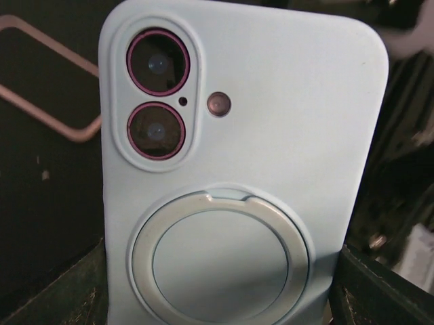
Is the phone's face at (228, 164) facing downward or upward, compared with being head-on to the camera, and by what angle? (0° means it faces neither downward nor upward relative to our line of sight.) Down by 14°.
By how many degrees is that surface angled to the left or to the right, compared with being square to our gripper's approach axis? Right by 2°.
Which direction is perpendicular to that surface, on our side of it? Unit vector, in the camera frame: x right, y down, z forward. (0.02, 0.23, -0.97)
